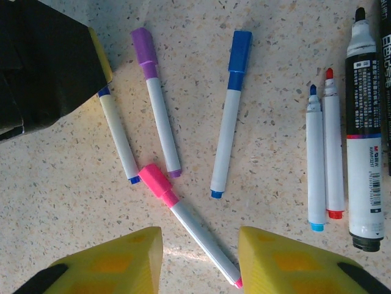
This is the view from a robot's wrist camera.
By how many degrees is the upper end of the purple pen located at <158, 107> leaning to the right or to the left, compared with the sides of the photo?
left by 14 degrees
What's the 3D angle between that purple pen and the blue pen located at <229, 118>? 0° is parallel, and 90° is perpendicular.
22 degrees
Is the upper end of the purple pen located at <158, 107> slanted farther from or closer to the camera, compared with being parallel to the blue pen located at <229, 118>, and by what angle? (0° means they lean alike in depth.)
farther by 9 degrees
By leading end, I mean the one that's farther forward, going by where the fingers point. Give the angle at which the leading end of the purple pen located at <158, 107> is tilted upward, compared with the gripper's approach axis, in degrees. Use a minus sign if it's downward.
70
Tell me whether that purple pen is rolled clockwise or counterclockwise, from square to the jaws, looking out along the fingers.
CCW
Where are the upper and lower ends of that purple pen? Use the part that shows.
<139, 28> and <176, 177>
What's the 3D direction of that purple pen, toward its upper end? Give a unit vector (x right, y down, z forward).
[-0.23, -0.97, -0.10]
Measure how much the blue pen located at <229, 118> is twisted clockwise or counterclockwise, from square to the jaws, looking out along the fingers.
CW by 9 degrees
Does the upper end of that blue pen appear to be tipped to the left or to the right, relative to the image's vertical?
right
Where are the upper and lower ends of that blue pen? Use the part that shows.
<244, 31> and <215, 198>
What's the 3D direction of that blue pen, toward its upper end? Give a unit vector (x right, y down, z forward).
[0.14, -0.97, -0.20]
